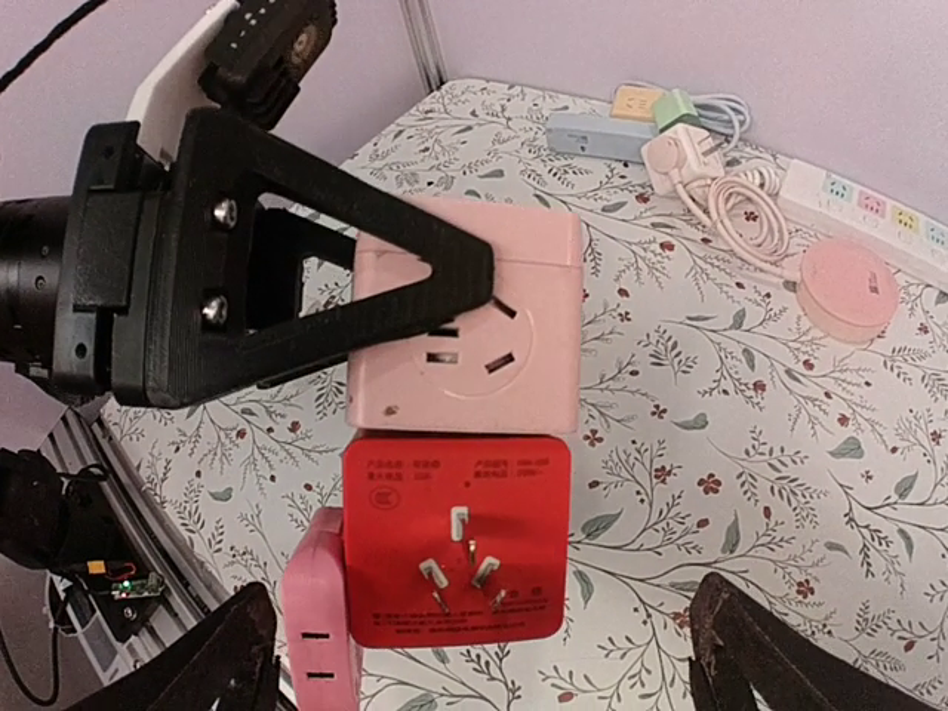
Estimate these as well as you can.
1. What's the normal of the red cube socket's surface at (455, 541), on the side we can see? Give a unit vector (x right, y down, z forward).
(0.18, -0.02, -0.98)
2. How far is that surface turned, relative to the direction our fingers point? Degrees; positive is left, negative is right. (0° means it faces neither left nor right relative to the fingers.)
-12
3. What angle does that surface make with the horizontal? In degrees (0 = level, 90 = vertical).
39 degrees
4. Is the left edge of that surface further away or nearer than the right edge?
Nearer
